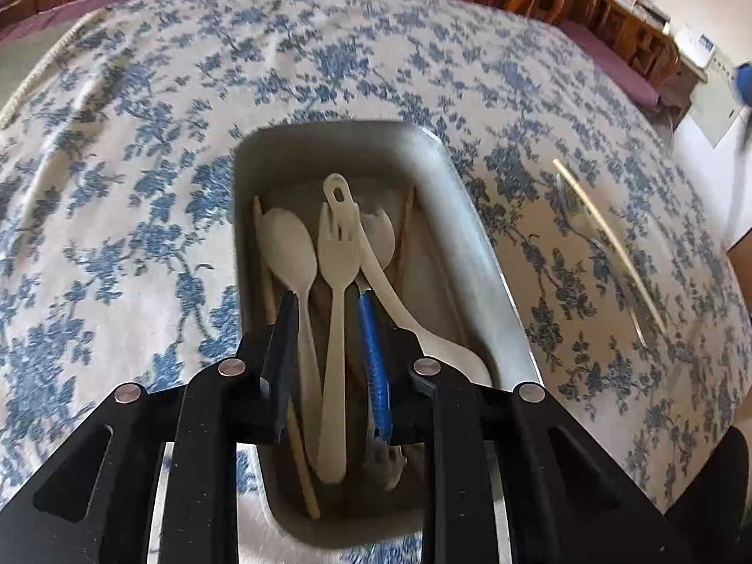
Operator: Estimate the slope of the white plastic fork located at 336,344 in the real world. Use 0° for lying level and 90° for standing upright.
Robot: 1°
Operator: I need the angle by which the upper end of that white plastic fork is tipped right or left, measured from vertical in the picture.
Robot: 1° right
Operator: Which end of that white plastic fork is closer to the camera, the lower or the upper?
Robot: Lower
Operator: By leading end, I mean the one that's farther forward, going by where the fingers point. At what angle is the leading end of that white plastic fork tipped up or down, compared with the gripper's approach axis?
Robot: 41° up
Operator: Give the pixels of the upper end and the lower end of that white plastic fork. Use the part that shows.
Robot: 338,203 and 332,483
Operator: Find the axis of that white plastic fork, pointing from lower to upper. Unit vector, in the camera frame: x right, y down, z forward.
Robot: x=-0.04, y=-0.92, z=0.39
